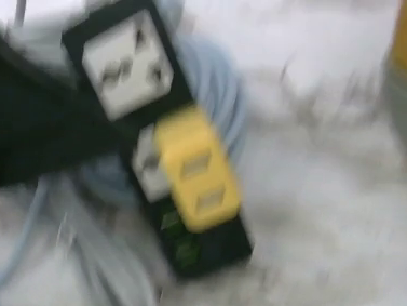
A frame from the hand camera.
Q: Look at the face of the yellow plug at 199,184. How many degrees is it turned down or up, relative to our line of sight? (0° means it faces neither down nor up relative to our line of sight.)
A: down by 11°
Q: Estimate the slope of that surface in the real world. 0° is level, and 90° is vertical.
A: 39°
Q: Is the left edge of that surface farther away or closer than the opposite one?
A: closer
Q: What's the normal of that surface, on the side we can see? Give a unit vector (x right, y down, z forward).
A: [0.23, 0.12, -0.96]
